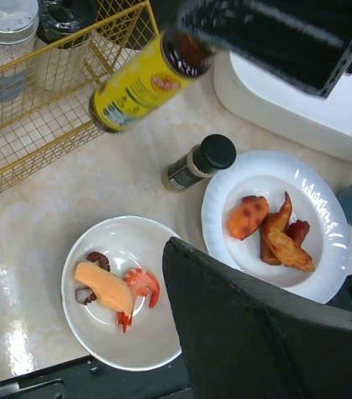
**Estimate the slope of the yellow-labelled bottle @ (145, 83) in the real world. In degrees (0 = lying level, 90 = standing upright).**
76°.

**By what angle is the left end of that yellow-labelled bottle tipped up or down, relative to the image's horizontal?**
Down by 38°.

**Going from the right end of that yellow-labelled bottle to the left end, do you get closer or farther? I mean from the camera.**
Farther.

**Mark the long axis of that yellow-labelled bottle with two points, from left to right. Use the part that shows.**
(94, 123) and (202, 37)

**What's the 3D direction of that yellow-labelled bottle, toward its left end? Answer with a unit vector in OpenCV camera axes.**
(-0.66, 0.21, 0.72)

